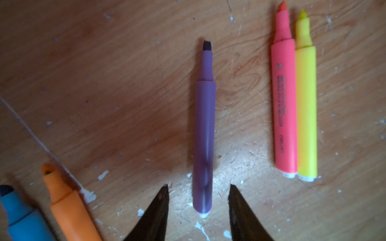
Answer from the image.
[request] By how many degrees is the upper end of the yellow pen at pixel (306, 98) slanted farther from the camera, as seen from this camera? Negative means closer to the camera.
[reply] -6
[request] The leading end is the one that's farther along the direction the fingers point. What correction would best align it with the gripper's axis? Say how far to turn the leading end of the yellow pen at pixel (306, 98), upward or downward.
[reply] turn it 70 deg down
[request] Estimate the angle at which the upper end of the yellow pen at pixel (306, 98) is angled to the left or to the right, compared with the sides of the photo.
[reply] 2 deg left
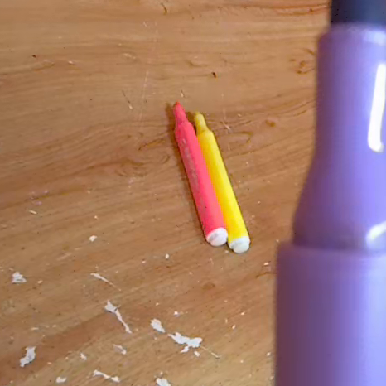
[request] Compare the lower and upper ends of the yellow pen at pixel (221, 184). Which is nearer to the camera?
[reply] lower
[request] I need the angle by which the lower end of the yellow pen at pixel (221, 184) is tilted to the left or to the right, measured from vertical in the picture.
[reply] 19 deg right
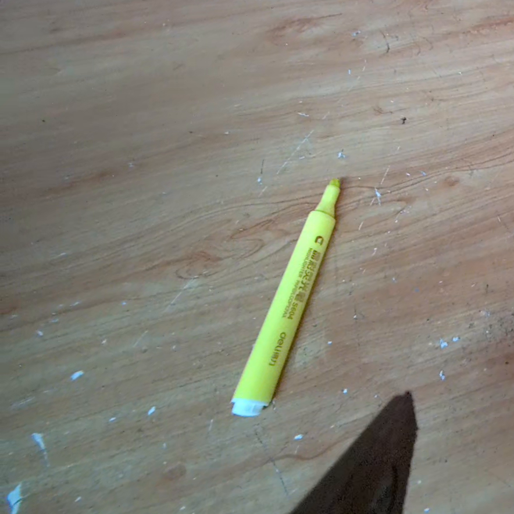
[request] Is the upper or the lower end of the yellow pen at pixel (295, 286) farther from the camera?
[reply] upper
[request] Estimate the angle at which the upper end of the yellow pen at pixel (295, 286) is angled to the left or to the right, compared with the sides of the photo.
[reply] 22 deg right
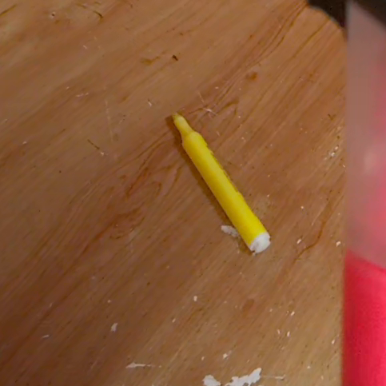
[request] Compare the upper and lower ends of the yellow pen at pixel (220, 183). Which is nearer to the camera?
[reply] lower
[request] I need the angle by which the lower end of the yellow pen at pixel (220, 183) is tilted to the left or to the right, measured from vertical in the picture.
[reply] 33 deg right
